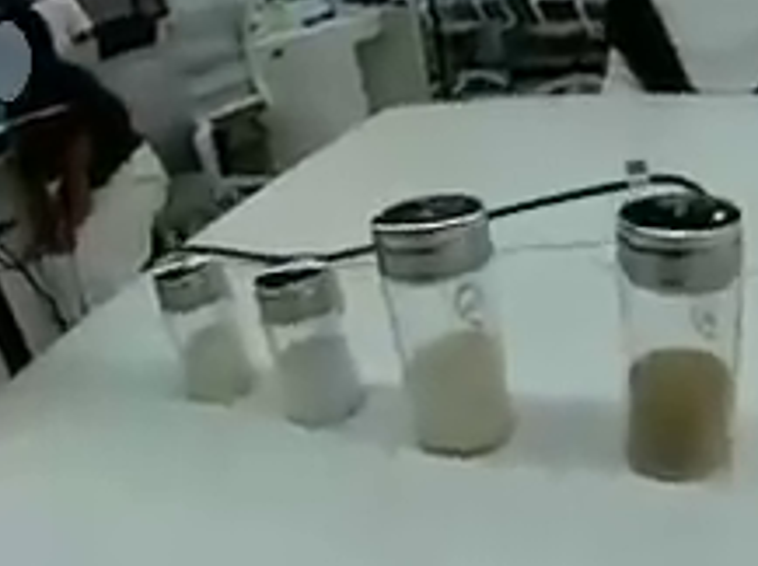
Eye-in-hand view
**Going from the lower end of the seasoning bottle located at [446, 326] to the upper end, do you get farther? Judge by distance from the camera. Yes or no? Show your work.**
Ends: upper [425, 196]; lower [468, 455]
Axis, lower to upper (right, down, forward): x=-0.19, y=-0.91, z=-0.37
Result: No

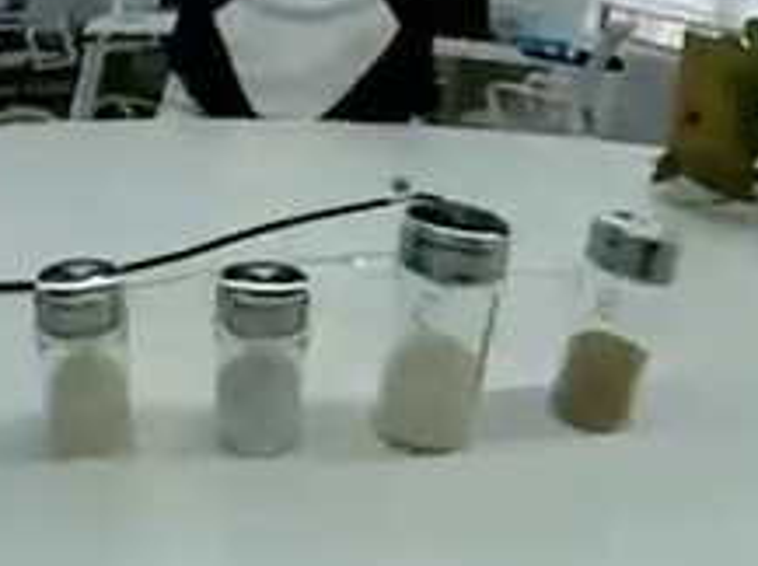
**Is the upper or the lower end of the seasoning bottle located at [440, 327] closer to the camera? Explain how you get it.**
Ends: upper [461, 203]; lower [418, 451]
Axis, lower to upper (right, down, forward): x=0.12, y=-0.92, z=-0.38
Result: The upper end

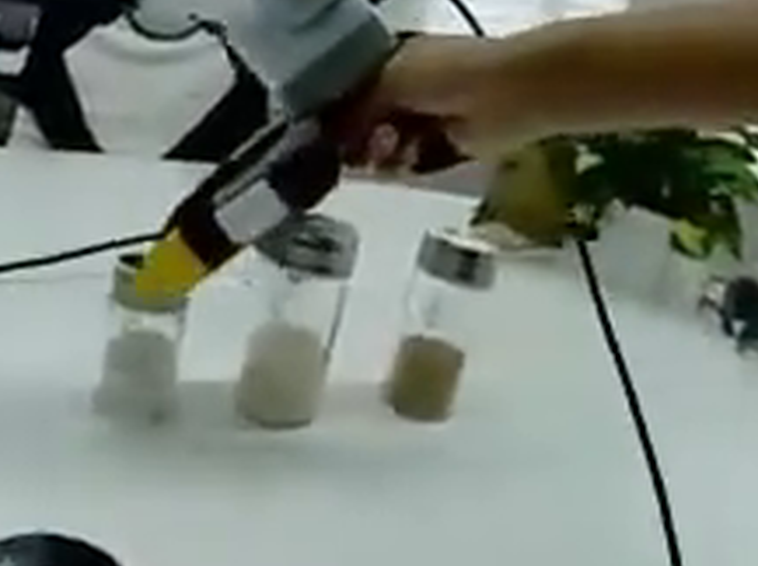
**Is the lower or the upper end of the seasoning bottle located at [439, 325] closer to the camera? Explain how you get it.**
Ends: upper [462, 230]; lower [413, 419]
Axis, lower to upper (right, down, forward): x=0.22, y=-0.95, z=-0.24
Result: The upper end

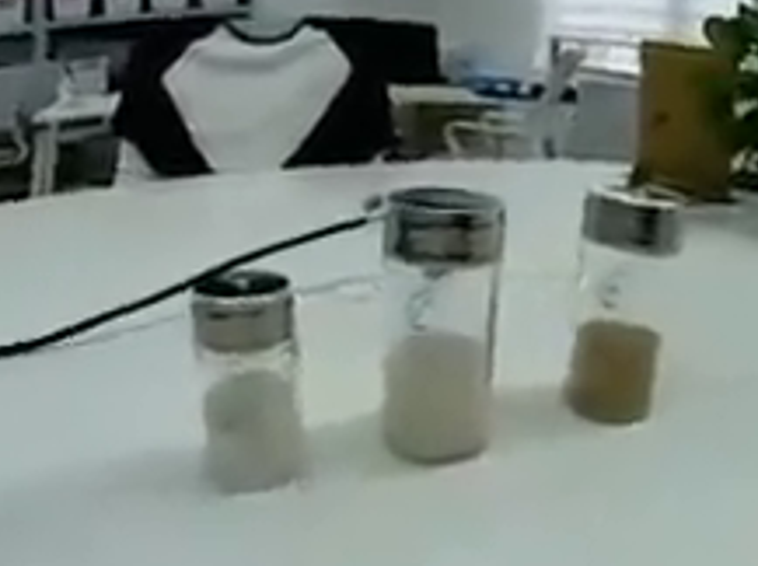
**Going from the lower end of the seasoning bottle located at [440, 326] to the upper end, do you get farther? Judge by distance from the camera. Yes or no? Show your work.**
Ends: upper [438, 189]; lower [441, 463]
Axis, lower to upper (right, down, forward): x=-0.04, y=-0.95, z=-0.31
Result: No

